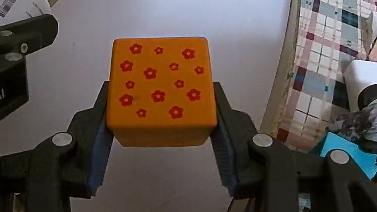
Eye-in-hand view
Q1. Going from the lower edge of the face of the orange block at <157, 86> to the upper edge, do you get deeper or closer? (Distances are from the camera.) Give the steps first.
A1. Normal (right, down, forward): x=0.08, y=-0.32, z=-0.94
Result: deeper

